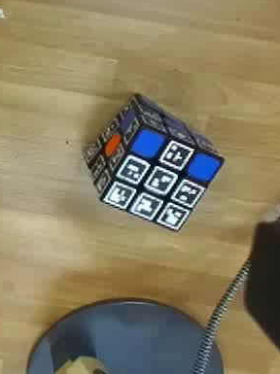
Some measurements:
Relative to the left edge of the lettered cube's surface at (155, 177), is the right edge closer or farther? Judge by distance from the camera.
Farther.

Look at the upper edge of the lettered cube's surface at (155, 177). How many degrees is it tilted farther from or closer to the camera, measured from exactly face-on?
Closer to the camera by 26 deg.

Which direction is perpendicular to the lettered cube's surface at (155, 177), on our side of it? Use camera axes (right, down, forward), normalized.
(0.18, 0.44, -0.88)

